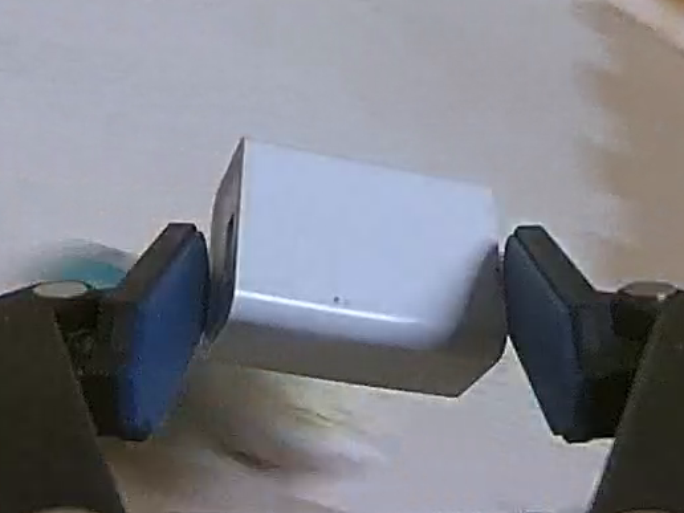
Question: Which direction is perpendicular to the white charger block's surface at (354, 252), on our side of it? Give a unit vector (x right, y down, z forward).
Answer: [0.22, -0.54, -0.81]

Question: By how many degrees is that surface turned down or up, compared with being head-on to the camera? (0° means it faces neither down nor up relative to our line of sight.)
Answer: 34° up.

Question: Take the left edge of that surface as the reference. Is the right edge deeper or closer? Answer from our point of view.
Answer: Deeper.

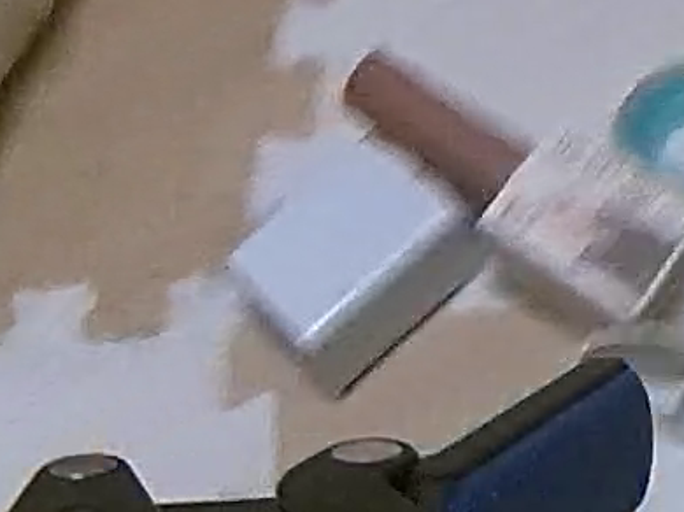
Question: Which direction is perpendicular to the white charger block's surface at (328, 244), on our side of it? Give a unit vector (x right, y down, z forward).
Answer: [-0.30, -0.53, -0.79]

